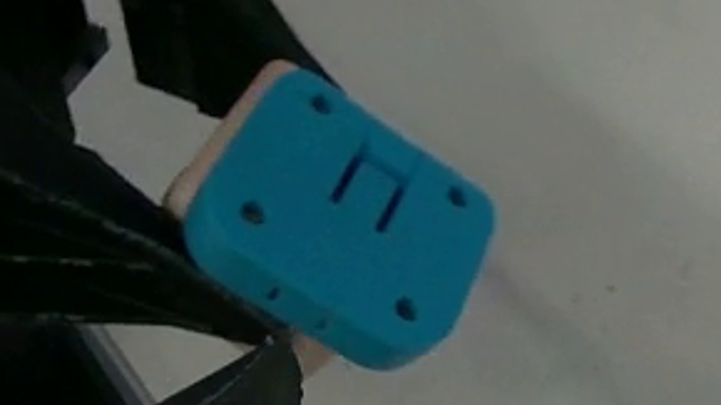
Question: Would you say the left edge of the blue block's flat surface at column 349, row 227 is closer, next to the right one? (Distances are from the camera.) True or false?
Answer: true

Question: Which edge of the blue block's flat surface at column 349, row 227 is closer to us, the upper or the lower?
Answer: lower

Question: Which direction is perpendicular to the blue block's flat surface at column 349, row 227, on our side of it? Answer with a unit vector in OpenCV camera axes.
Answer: x=0.40, y=-0.44, z=-0.80

